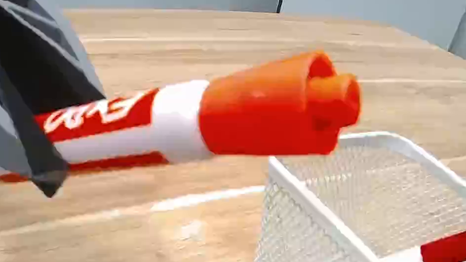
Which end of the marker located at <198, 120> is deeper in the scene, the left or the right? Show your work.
Ends: right <360, 96>; left <43, 146>
Axis, left to right (right, down, forward): x=0.86, y=-0.11, z=-0.50
Result: Left
